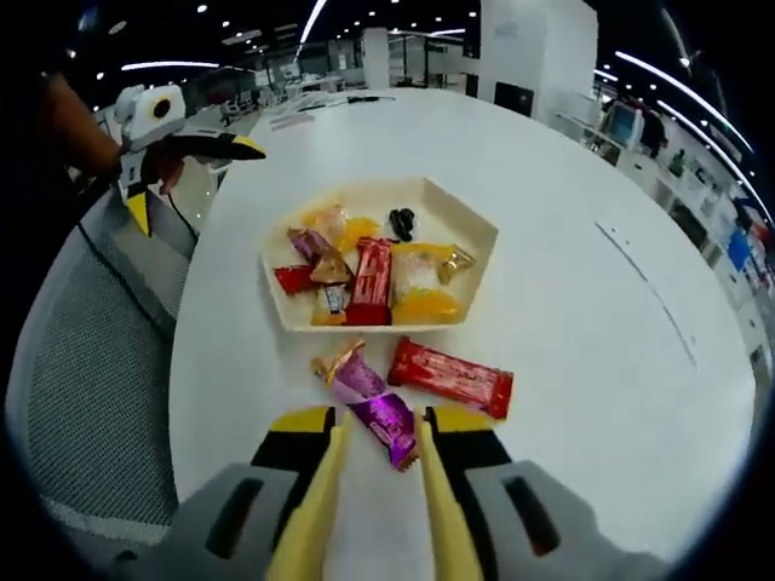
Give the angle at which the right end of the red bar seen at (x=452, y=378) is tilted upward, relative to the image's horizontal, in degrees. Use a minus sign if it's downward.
-17
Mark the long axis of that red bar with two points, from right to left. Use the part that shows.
(x=513, y=395) and (x=392, y=358)
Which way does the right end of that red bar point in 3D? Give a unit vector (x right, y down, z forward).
[0.94, 0.29, -0.19]
